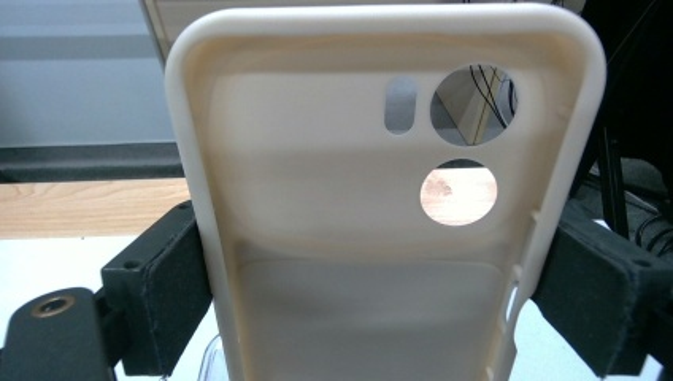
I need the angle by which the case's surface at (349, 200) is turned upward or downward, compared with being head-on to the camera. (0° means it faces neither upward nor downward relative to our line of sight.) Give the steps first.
Normal (right, down, forward): [0.00, 0.44, -0.90]
Result: Downward by 28°
